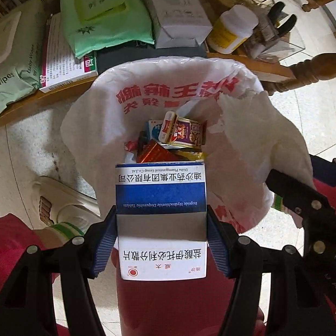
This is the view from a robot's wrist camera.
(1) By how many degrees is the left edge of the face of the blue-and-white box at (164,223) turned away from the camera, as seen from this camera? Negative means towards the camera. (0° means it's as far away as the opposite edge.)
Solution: -3
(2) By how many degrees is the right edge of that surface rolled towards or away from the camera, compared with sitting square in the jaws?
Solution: Away from the camera by 1°.
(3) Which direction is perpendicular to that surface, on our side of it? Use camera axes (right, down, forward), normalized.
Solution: x=0.06, y=-0.13, z=-0.99
